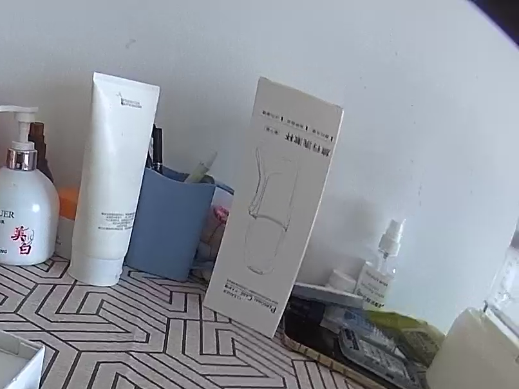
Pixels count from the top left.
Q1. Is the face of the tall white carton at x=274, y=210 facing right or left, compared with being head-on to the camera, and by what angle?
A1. Left by 8°.

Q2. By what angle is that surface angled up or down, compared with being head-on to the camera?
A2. Down by 7°.

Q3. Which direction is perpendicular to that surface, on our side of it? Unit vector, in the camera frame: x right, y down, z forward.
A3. [-0.16, 0.08, -0.98]

